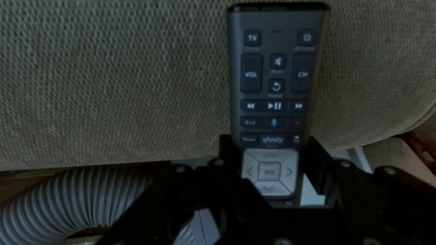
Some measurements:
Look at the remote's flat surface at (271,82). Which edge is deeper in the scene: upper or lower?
lower

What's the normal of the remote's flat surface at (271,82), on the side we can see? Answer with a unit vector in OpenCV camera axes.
(-0.05, 0.45, -0.89)

